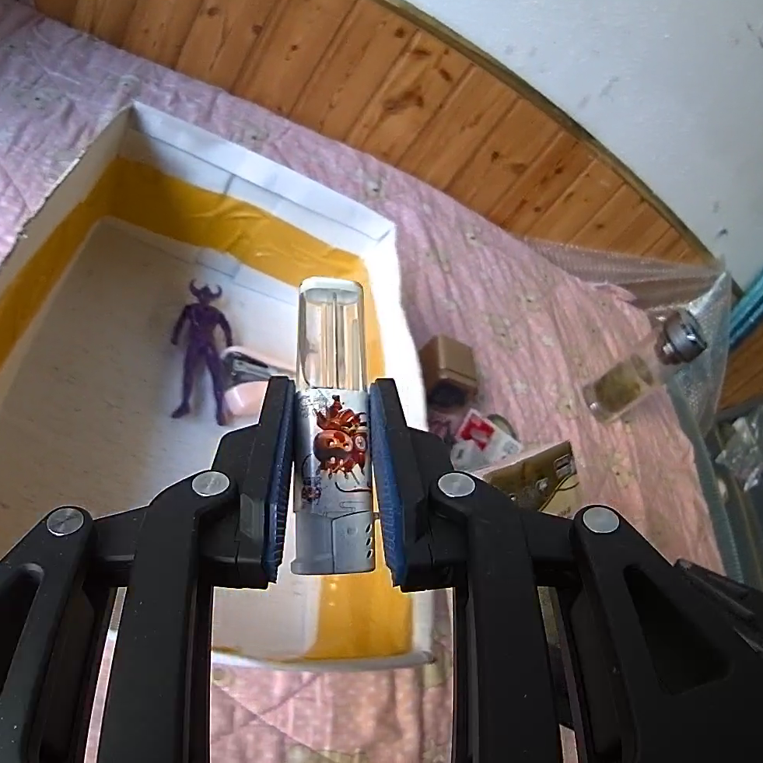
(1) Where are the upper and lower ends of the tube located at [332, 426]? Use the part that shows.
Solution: [332, 277] and [332, 574]
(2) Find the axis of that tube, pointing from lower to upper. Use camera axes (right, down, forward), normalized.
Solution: [-0.05, -0.92, 0.38]
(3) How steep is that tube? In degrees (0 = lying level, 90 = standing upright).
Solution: 9°
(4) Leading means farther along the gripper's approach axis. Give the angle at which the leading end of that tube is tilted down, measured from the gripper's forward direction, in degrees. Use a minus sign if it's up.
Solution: -39
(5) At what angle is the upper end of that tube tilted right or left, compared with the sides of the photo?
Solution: 0°
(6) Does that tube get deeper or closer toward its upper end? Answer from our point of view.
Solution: deeper
